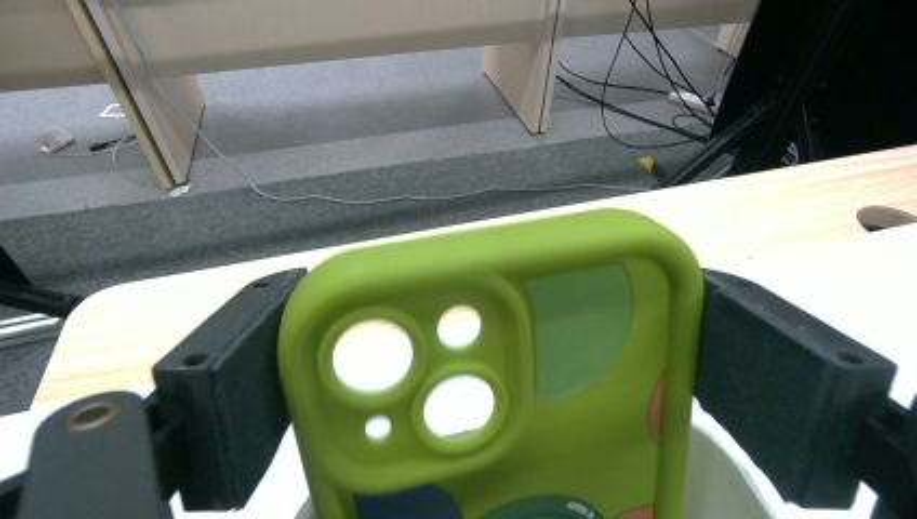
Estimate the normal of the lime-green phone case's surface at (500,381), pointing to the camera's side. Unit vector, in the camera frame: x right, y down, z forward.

x=0.14, y=0.27, z=-0.95

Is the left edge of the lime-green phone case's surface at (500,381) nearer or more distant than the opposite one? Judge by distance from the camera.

Nearer

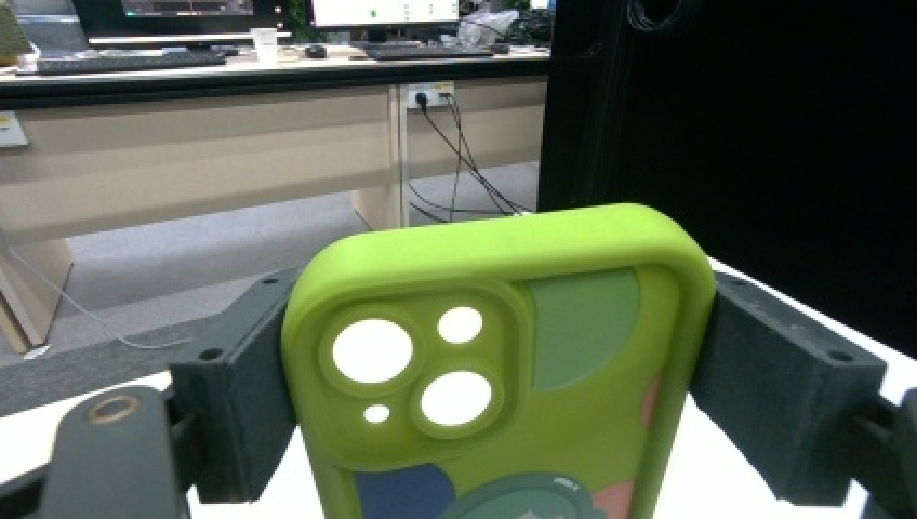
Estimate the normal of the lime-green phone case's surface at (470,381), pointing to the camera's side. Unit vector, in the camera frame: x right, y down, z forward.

x=0.16, y=0.37, z=-0.91

